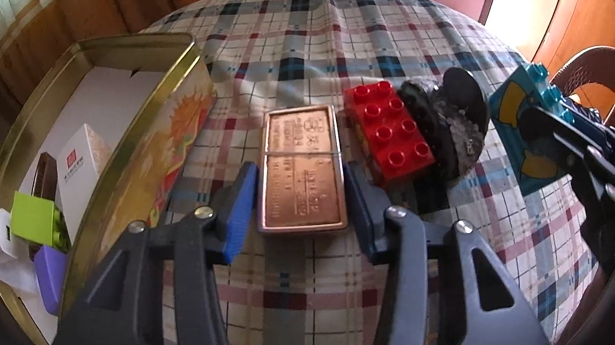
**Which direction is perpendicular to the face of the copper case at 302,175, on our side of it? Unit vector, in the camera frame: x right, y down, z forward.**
(-0.08, -0.44, -0.89)

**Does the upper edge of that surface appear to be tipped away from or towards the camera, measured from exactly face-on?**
away

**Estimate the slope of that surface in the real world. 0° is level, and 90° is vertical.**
4°

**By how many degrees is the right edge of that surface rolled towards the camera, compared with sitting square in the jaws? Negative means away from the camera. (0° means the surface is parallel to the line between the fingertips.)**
7

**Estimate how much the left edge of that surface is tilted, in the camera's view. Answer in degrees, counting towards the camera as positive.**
-6

